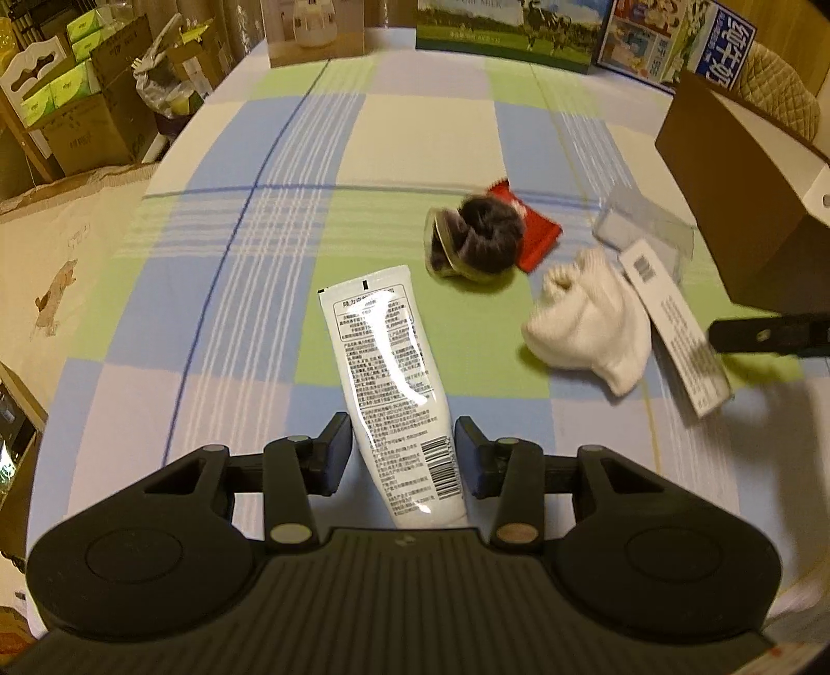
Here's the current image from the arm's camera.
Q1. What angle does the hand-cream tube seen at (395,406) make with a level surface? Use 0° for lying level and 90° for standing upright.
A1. 15°.

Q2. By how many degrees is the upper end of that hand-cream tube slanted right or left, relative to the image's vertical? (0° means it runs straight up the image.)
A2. 17° left.

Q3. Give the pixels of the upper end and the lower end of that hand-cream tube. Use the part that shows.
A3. (358,276) and (435,535)

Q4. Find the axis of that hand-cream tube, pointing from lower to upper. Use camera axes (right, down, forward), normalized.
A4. (-0.29, -0.94, 0.19)

